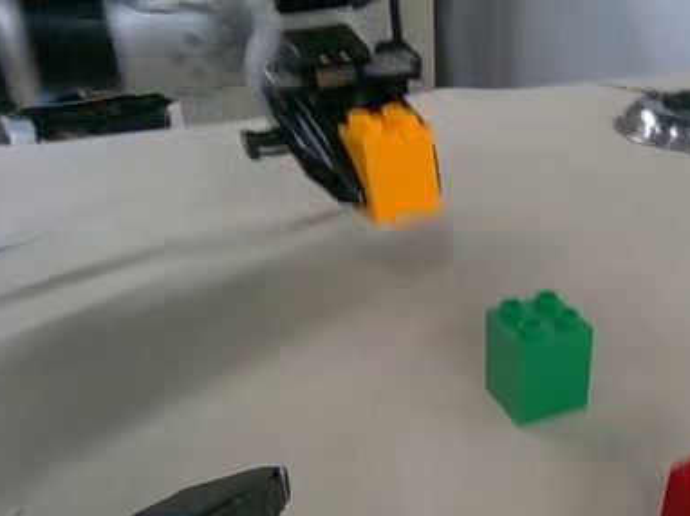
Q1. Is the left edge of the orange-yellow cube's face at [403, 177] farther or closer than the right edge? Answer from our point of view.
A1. closer

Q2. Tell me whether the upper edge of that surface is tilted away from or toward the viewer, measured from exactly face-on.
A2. toward

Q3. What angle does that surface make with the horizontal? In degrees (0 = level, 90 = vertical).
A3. 86°

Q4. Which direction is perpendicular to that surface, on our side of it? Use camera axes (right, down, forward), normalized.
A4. (0.29, 0.41, -0.86)

